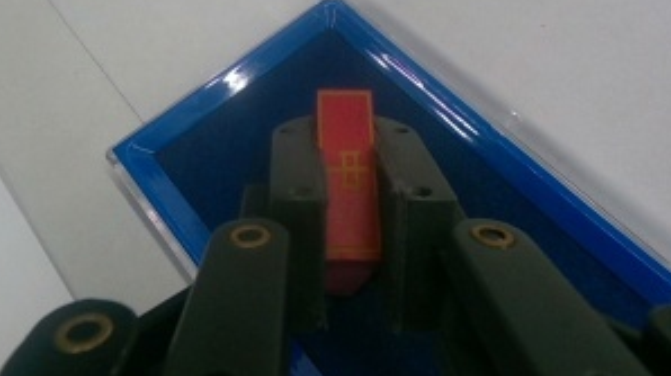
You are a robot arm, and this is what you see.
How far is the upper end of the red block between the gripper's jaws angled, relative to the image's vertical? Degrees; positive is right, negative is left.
-3
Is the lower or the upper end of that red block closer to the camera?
lower
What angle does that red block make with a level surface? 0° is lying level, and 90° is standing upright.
0 deg
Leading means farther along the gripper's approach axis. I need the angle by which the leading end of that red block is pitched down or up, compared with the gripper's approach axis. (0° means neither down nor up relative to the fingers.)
45 deg up
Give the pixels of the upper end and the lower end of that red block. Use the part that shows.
(345, 87) and (356, 293)
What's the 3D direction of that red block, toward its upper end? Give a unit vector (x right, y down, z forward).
[-0.03, -0.93, 0.36]
